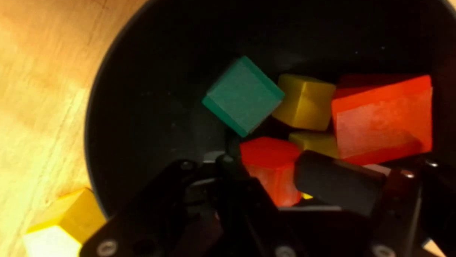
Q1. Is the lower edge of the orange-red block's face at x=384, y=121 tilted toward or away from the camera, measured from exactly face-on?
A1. away

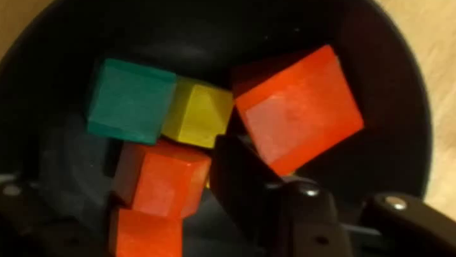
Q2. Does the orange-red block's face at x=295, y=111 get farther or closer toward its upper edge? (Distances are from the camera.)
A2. closer

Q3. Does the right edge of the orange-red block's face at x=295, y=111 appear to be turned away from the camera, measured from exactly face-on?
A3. yes

